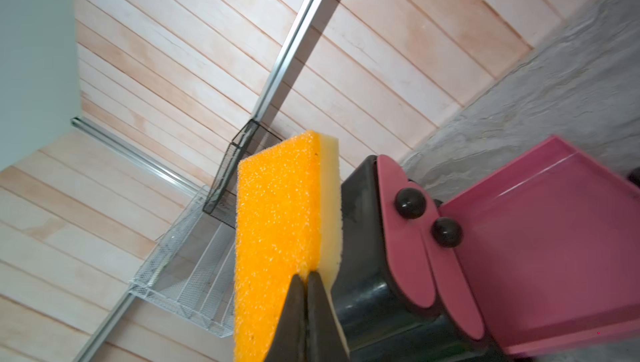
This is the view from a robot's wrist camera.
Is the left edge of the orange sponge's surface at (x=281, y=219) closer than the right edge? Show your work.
Normal (right, down, forward): x=-0.67, y=-0.16, z=-0.72
Result: No

